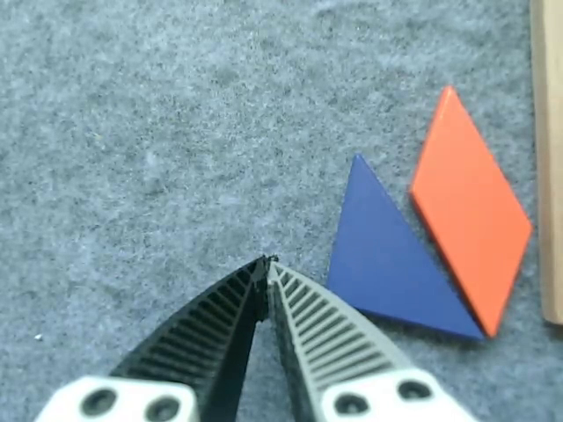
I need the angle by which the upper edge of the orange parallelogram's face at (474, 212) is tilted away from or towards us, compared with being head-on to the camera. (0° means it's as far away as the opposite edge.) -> 3° away from us
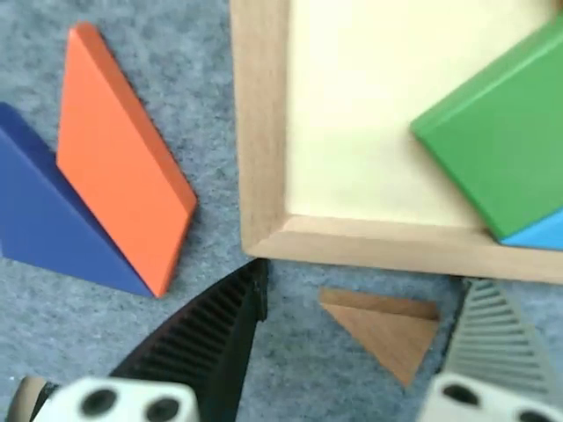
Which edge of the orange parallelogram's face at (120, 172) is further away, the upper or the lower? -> the lower edge
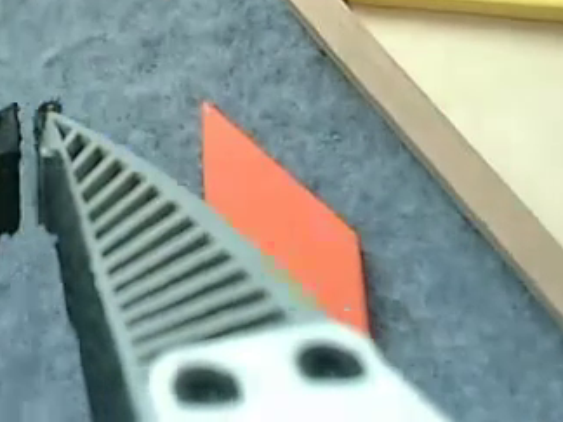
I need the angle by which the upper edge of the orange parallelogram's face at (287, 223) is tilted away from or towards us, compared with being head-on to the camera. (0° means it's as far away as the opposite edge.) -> 7° away from us
